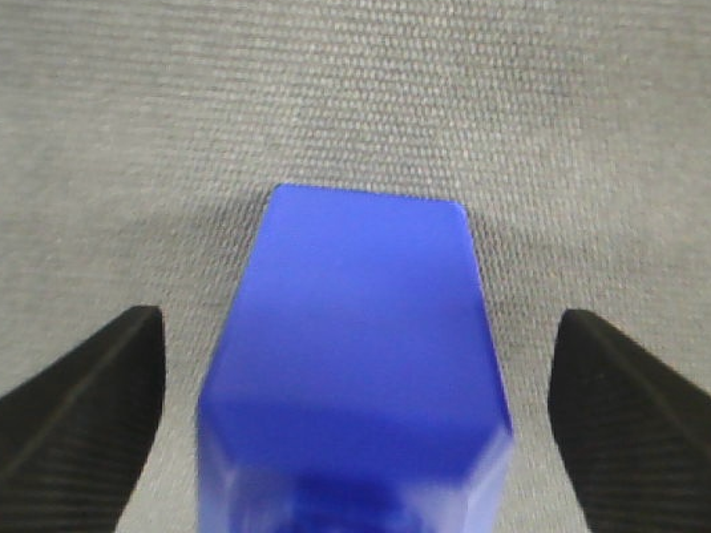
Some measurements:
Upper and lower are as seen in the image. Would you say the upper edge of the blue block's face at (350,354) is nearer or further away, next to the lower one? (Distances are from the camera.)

Further away.

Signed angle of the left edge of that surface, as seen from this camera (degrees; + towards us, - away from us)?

5

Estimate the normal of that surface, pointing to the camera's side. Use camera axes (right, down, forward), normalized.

(0.07, -0.79, -0.60)

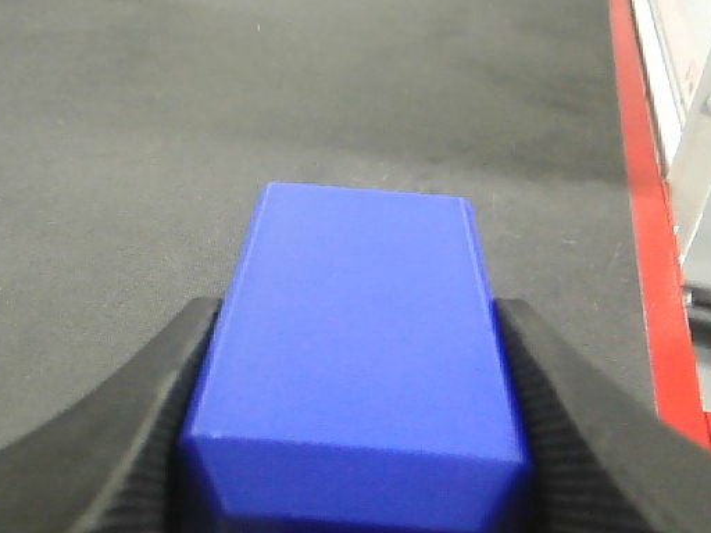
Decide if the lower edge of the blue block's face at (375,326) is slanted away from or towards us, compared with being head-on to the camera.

Towards us.

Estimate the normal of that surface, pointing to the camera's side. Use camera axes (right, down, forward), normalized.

(0.09, -0.85, -0.52)

